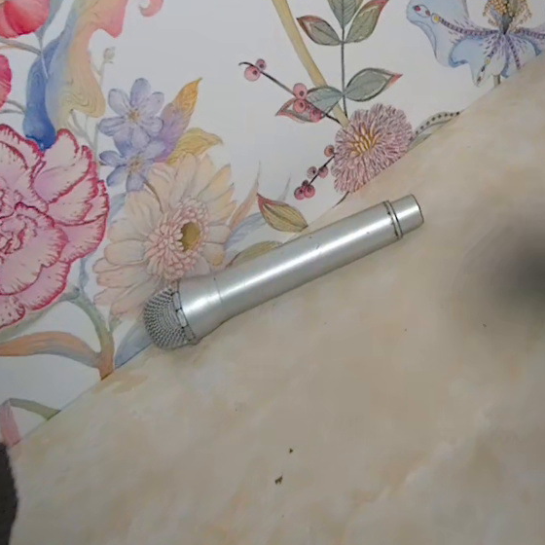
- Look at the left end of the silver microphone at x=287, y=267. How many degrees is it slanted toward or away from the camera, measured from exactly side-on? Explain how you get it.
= Ends: left x=147, y=332; right x=418, y=205
Axis, right to left (right, down, forward): (-0.92, 0.38, 0.10)
Result: 5° away from the camera
